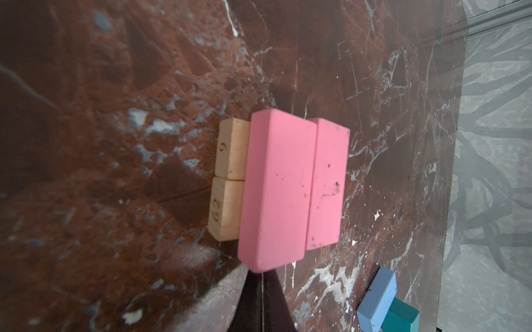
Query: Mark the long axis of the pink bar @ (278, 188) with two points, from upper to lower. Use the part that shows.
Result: (285, 109) and (270, 275)
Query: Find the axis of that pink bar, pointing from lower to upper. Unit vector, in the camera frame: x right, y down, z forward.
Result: (0.10, -1.00, -0.01)
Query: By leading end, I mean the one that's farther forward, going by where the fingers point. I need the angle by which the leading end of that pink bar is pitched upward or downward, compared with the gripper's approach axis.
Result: 64° up
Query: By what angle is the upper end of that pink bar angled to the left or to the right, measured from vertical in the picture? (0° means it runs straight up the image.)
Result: 5° right
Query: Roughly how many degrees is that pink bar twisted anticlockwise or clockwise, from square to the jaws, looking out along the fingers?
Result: 6° clockwise
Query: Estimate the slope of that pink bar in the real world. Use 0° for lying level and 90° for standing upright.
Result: 0°
